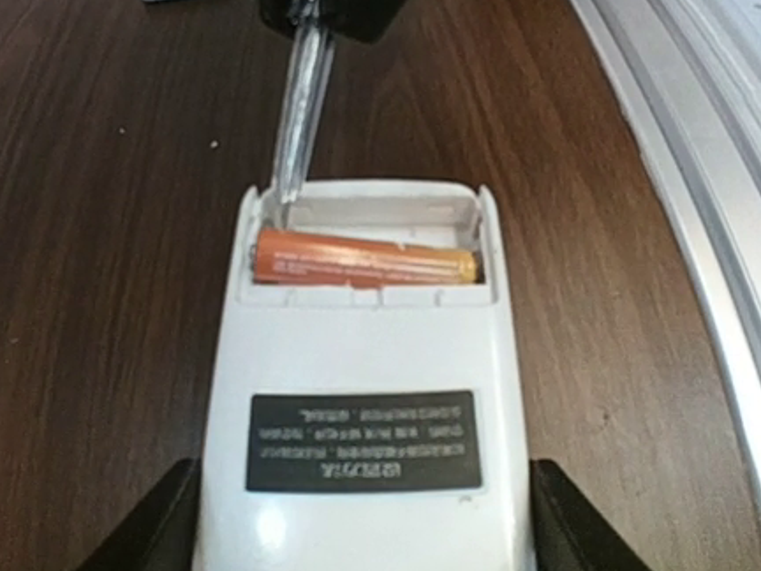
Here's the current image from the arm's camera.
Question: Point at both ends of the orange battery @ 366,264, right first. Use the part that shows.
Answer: 478,271 and 254,255

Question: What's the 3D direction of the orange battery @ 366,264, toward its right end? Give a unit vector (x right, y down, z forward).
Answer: [1.00, 0.07, 0.04]

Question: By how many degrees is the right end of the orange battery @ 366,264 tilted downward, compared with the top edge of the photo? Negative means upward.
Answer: 4

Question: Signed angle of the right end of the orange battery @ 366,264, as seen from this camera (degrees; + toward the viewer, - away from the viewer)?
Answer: -1

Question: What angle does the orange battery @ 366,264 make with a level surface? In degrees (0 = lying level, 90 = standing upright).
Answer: 7 degrees

